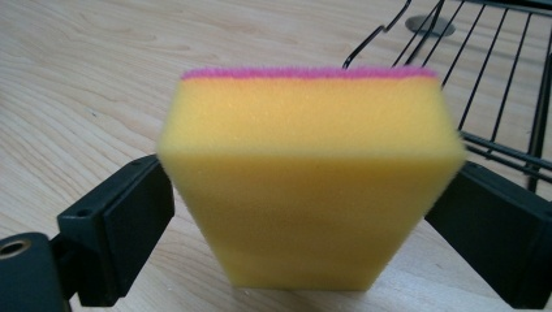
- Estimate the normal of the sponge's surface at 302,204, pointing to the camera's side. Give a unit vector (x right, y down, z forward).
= [-0.05, 0.77, -0.64]
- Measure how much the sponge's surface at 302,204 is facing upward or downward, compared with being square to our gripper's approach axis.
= 32° downward
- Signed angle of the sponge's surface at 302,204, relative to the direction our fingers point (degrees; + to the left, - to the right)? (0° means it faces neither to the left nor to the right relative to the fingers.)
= 4
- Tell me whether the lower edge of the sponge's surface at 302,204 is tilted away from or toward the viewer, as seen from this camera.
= away from the viewer
